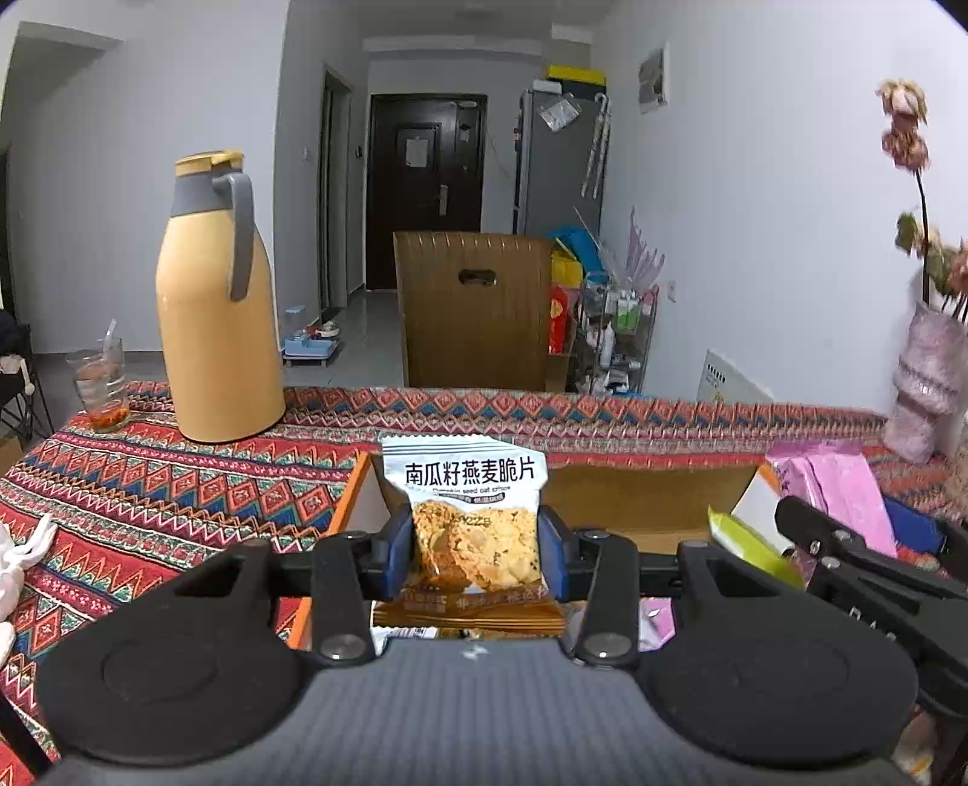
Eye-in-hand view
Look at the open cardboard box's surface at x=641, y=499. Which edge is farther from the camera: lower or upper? The lower edge
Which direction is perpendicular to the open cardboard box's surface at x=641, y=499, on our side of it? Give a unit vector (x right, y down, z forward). [-0.01, 0.43, -0.90]
